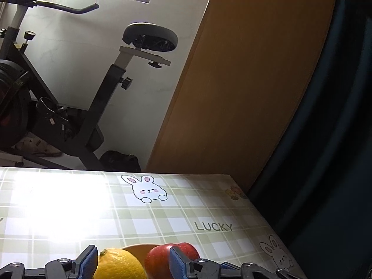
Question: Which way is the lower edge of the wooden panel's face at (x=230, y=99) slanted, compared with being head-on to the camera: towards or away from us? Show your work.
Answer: Normal (right, down, forward): (0.00, 0.36, -0.93)
Result: Away from us

